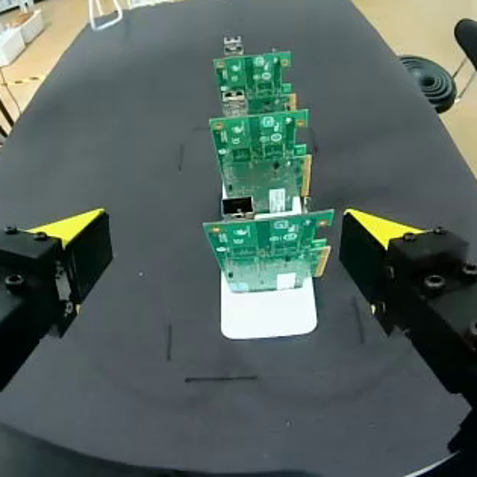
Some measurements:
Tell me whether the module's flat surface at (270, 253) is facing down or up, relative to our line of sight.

down

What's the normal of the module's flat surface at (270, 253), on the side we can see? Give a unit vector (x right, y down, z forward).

[0.02, 0.88, -0.47]

